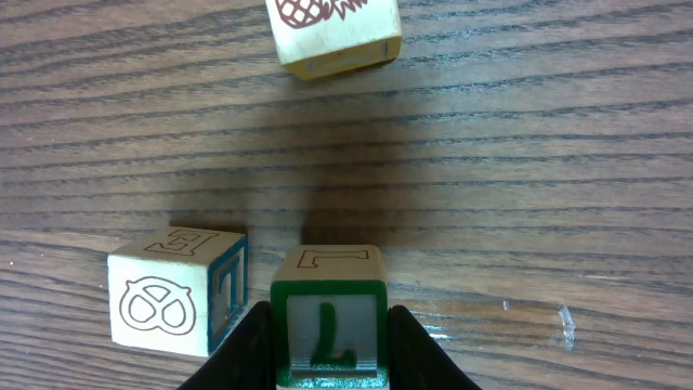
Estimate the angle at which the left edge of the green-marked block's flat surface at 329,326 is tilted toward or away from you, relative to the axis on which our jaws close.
2 degrees away.

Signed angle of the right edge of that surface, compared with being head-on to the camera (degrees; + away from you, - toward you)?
-5

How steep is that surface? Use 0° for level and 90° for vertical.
18 degrees.

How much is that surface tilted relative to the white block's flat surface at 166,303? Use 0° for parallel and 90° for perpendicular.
16 degrees.

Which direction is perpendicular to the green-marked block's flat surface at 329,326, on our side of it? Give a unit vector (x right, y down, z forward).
x=-0.03, y=-0.12, z=-0.99

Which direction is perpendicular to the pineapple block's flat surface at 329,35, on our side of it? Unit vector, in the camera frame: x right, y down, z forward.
x=-0.08, y=0.24, z=-0.97

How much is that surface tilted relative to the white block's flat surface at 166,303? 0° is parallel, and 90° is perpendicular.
5 degrees.

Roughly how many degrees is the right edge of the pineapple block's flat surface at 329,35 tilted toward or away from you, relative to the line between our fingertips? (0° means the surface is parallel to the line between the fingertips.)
5 degrees toward.

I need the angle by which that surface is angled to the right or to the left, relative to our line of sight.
7 degrees left.

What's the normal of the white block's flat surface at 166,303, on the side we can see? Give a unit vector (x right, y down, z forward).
x=-0.08, y=0.16, z=-0.98

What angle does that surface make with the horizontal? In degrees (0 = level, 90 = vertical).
2 degrees.

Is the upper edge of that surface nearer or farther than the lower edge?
Nearer.

